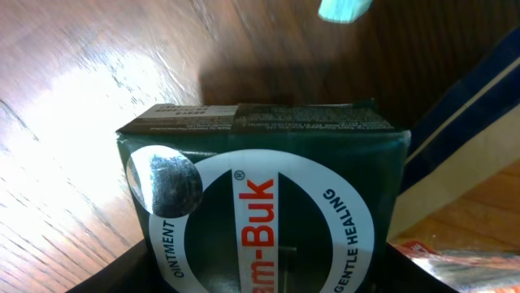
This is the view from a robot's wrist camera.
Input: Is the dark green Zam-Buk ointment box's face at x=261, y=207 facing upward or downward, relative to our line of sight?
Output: Down.
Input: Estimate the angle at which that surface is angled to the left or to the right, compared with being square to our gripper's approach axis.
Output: Left by 3 degrees.
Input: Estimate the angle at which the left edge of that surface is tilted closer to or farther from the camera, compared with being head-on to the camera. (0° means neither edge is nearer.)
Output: Farther by 4 degrees.
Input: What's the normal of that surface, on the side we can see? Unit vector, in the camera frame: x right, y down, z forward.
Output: x=-0.06, y=0.35, z=-0.93
